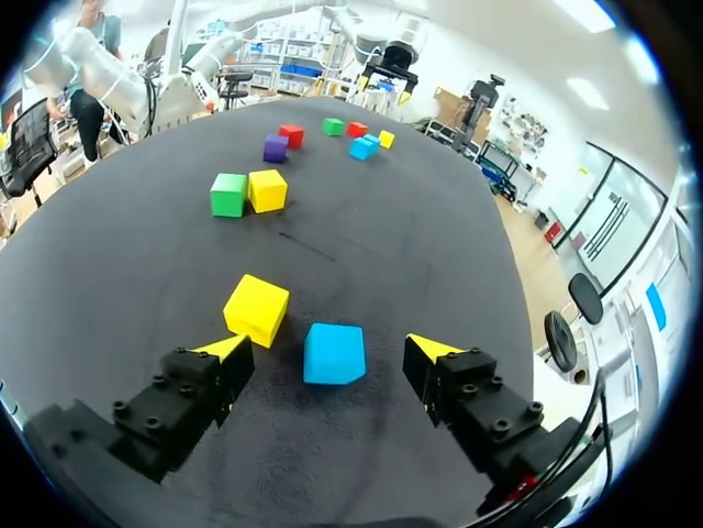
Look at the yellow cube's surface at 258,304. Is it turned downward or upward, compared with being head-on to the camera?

Up.

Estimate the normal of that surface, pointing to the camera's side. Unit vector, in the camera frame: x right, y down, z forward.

[0.32, -0.58, -0.75]

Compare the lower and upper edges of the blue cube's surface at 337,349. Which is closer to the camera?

Lower.

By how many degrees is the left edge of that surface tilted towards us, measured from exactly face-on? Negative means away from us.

14

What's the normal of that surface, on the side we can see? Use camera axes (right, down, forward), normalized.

[0.27, -0.61, -0.74]

